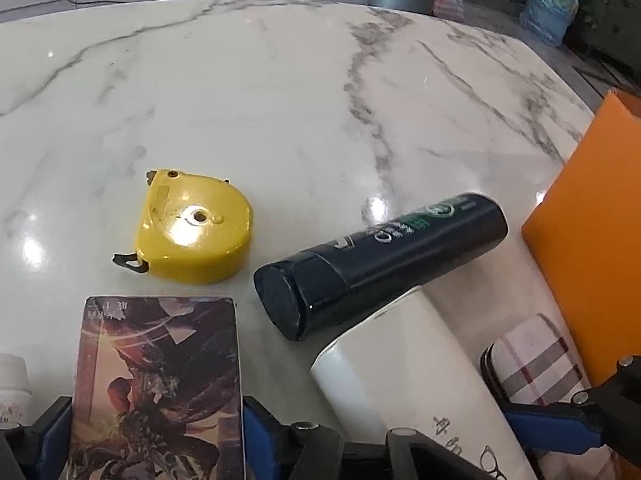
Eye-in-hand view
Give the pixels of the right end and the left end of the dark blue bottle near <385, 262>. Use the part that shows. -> <501, 208> and <264, 313>
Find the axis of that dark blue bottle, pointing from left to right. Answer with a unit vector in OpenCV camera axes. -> (0.79, -0.29, 0.54)
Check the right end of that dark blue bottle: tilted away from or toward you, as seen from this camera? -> away from me
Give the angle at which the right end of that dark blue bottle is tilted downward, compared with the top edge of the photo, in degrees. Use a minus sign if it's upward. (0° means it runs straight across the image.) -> -24
